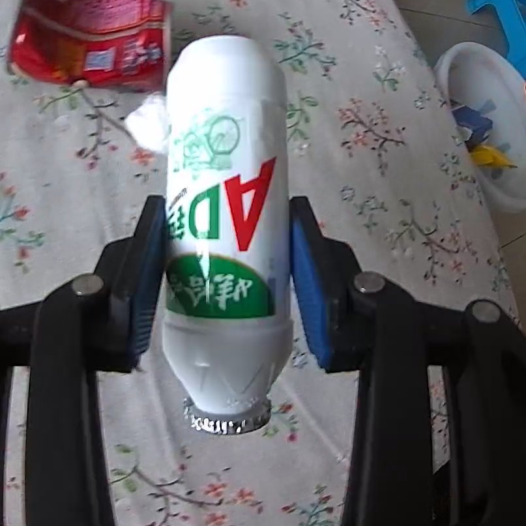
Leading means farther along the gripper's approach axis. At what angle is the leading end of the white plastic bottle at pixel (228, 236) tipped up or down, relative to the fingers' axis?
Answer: Up by 57°.
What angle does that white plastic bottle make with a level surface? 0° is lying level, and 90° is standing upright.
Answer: 9°.
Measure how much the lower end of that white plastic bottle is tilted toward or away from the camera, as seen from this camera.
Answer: Away by 1°.
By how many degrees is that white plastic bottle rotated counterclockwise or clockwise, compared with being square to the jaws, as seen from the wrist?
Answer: Counterclockwise by 1°.
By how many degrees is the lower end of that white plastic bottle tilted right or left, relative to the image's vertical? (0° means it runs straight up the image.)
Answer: Right by 1°.
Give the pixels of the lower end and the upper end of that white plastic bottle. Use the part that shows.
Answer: (230, 433) and (225, 36)
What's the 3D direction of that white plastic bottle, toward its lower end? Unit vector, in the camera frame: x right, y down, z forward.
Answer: (0.02, 1.00, 0.08)
